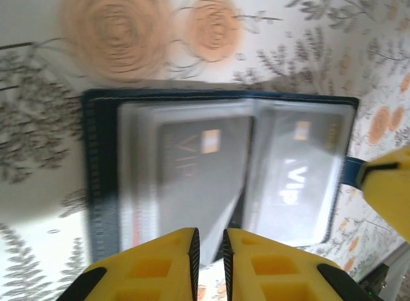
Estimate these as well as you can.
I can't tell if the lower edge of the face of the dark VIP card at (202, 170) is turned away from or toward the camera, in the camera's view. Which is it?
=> Away from the camera
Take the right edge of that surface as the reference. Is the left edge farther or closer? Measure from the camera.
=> Closer
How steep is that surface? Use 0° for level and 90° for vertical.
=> 4°
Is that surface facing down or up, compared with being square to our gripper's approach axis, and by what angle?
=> Up by 6°
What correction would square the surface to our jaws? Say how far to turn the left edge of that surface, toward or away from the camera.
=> Turn it away from the camera by 31°
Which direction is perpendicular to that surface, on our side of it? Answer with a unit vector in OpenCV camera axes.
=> [0.51, 0.29, -0.81]
